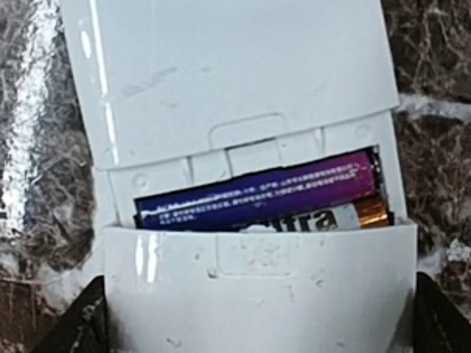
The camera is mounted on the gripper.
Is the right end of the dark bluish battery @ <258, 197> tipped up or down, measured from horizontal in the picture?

Up.

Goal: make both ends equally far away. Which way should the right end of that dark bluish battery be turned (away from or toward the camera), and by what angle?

0°.

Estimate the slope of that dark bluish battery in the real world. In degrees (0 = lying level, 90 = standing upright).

0°.

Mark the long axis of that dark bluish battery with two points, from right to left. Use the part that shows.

<379, 170> and <136, 220>

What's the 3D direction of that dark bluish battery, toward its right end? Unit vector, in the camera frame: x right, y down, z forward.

x=0.98, y=-0.20, z=-0.03

